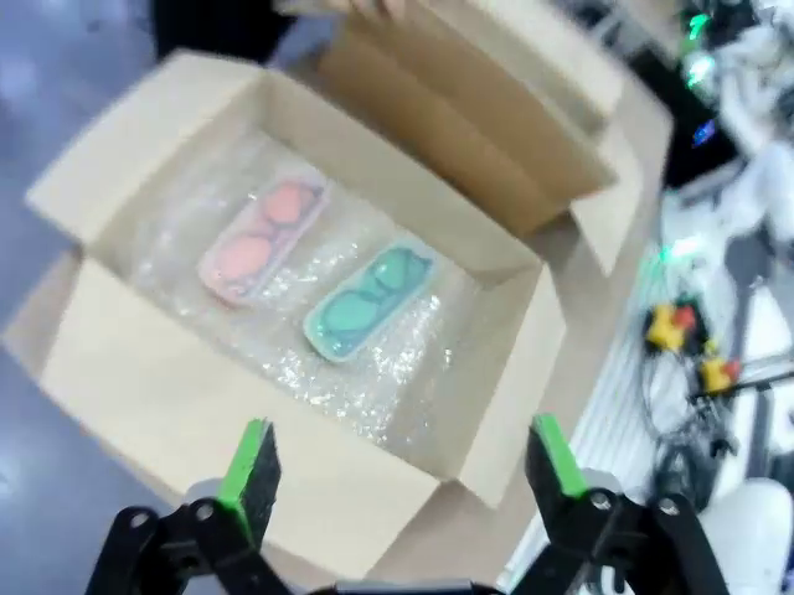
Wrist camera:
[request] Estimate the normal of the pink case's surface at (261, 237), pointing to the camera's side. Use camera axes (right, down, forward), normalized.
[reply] x=0.36, y=-0.26, z=-0.89
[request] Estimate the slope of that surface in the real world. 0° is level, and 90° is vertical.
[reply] 1 degree
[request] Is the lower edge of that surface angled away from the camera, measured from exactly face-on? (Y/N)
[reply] N
